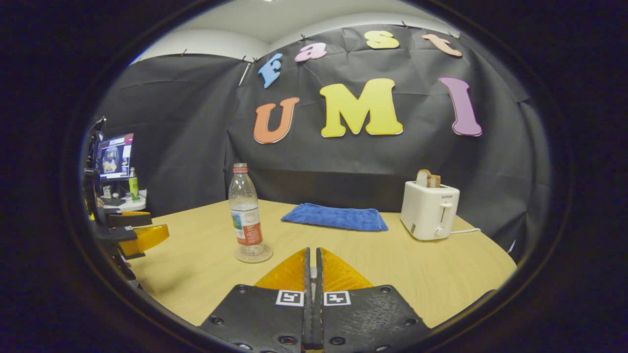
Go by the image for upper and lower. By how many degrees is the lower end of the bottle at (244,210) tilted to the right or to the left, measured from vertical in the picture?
9 degrees right
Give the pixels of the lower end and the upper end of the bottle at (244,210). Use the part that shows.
(254,256) and (239,163)
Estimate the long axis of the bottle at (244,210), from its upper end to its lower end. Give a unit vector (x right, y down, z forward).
x=0.05, y=1.00, z=0.01
